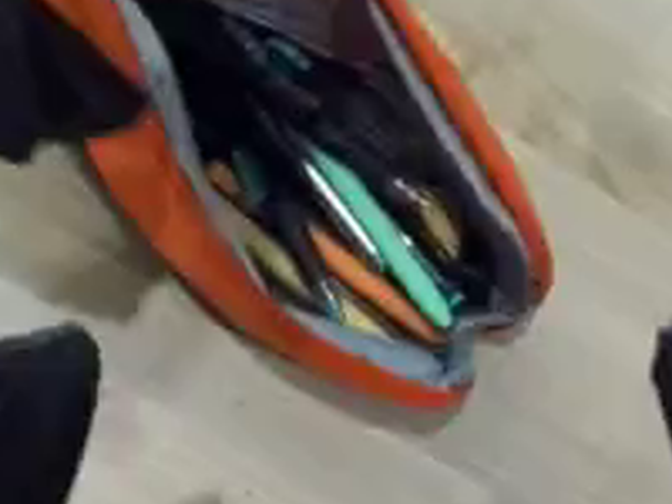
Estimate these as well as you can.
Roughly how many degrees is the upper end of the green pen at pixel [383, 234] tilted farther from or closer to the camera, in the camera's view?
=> Farther from the camera by 3 deg.
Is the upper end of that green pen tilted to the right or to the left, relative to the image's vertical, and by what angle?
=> To the left by 37 deg.
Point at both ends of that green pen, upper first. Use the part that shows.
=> [314, 143] and [452, 325]
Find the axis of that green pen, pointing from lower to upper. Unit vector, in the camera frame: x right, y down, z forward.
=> (-0.60, -0.80, 0.06)
